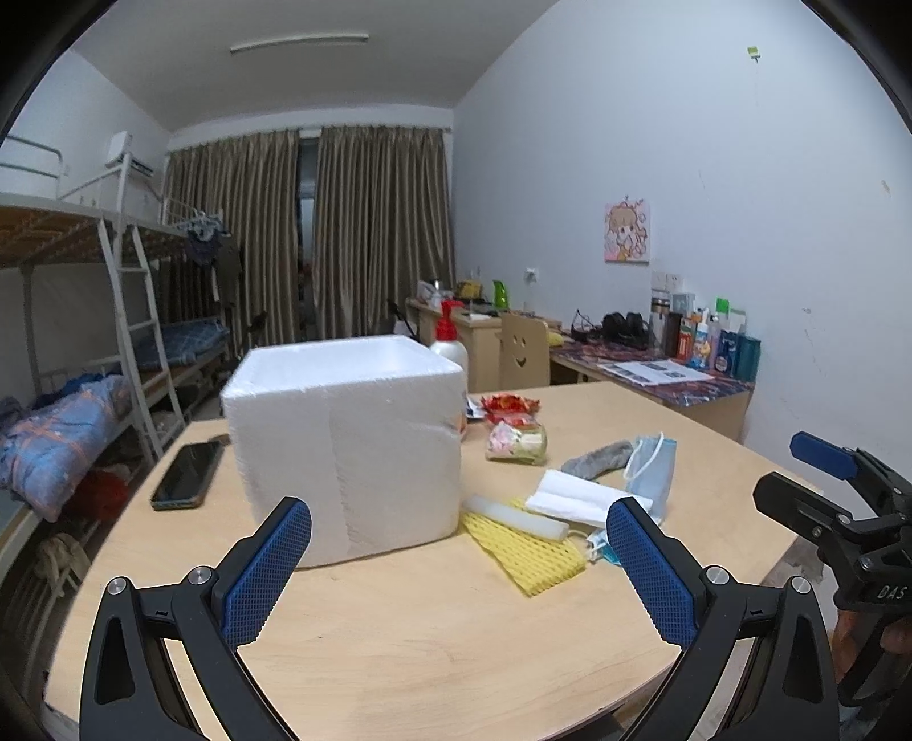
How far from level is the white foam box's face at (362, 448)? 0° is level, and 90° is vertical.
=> 90 degrees
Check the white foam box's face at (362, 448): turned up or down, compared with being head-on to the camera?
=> down
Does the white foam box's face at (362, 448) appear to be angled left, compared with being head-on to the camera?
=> no
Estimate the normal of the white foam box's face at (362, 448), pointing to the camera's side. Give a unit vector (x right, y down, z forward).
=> [0.42, 0.24, -0.88]
